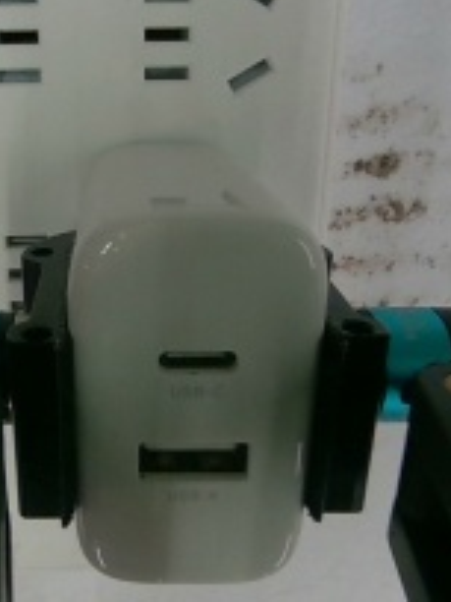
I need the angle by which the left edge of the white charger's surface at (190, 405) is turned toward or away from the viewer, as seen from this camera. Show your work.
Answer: Normal (right, down, forward): (0.17, 0.37, -0.91)
Result: toward the viewer by 7 degrees
